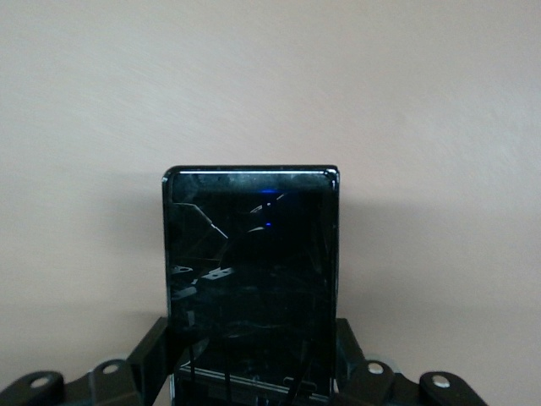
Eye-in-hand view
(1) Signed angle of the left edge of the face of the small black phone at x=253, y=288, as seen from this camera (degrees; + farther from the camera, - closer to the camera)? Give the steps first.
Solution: Normal (right, down, forward): [-0.05, 0.10, -0.99]
Result: 6
